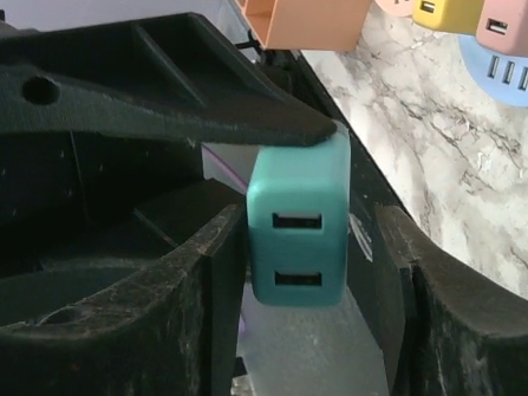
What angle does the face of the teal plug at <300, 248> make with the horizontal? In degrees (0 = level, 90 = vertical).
62°
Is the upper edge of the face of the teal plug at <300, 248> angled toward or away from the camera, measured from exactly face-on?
toward
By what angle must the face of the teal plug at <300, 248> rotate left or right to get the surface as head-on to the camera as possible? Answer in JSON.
{"turn": "right", "degrees": 5}
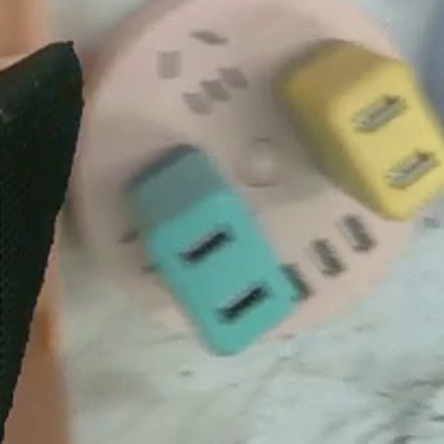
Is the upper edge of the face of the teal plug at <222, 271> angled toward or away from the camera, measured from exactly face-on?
toward
